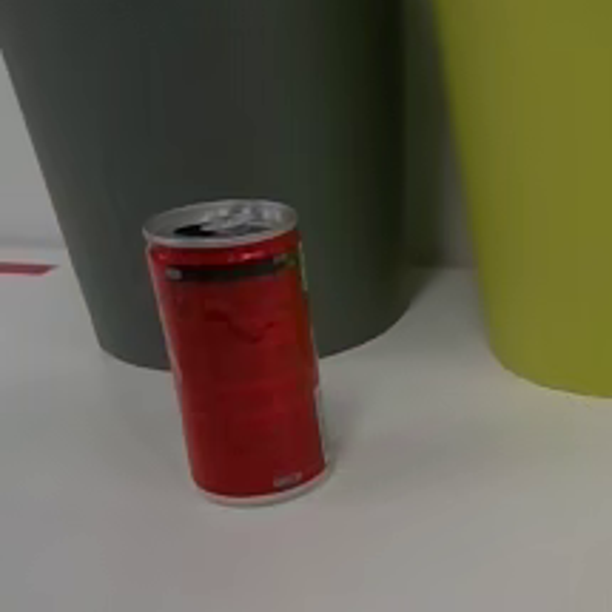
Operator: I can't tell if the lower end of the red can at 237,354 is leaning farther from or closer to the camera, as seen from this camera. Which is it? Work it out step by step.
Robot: Ends: lower 268,501; upper 205,203
Axis, upper to lower (right, down, forward): x=0.14, y=0.93, z=0.34
Result: farther from the camera
